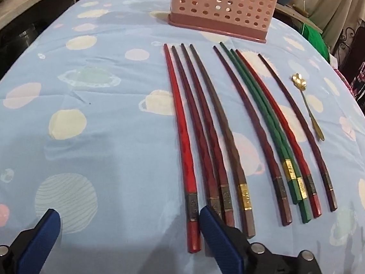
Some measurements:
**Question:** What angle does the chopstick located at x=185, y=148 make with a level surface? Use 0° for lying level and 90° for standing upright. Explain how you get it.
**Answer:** Ends: upper x=164, y=44; lower x=194, y=253
Axis, lower to upper (right, down, forward): x=-0.12, y=-0.81, z=0.57
Up: x=0.18, y=-0.58, z=-0.79
Result: 0 degrees

